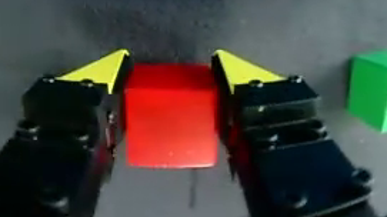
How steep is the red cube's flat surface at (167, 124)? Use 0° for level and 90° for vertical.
4 degrees.
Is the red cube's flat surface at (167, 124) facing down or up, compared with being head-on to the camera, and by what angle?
Down by 25 degrees.
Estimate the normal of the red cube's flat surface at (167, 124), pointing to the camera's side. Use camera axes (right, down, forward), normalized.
x=0.09, y=0.36, z=-0.93
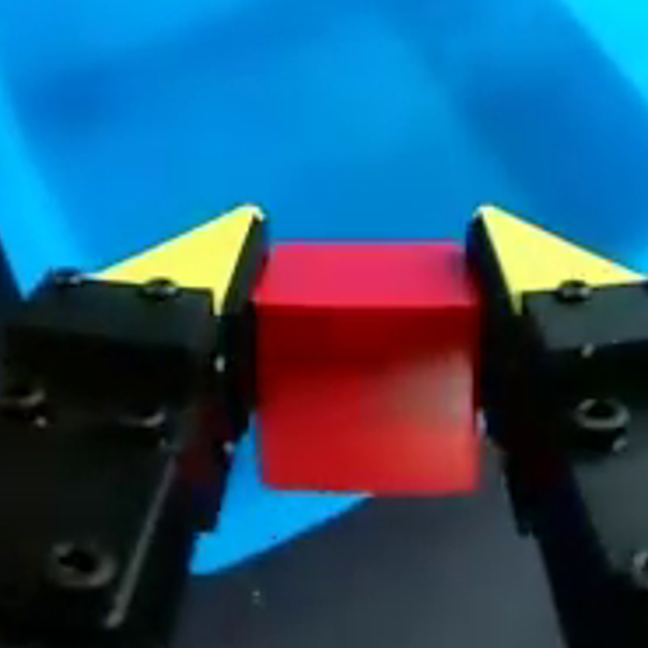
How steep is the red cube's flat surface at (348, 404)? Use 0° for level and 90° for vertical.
15 degrees.
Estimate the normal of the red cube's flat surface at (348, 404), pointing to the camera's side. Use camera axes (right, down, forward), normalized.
x=-0.03, y=0.06, z=-1.00
